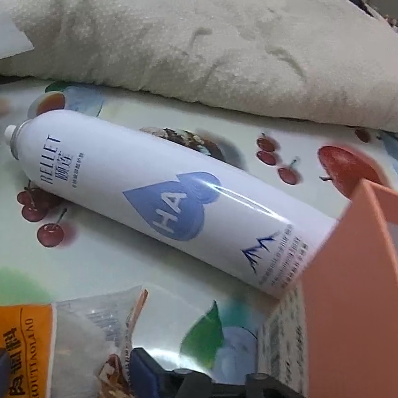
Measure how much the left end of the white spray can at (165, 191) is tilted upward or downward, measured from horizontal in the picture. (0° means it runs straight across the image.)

upward by 24 degrees

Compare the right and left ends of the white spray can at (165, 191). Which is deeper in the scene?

the left end

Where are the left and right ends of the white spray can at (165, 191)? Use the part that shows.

(5, 131) and (315, 268)

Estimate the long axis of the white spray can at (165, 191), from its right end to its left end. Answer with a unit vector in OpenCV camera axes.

[-0.91, -0.40, 0.09]

